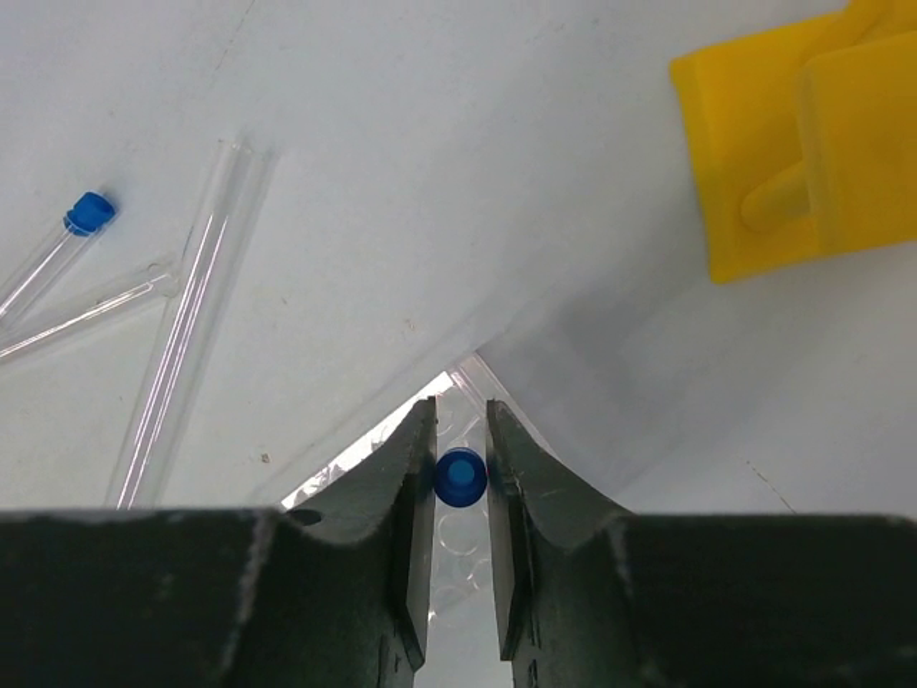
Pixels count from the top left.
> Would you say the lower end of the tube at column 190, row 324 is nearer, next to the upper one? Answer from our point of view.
No.
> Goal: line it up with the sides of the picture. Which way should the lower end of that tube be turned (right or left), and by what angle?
Turn it 19° right.
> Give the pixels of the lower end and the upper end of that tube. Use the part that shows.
column 127, row 509 and column 250, row 149
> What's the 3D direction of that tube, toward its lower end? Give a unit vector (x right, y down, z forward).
[-0.39, 0.91, 0.15]
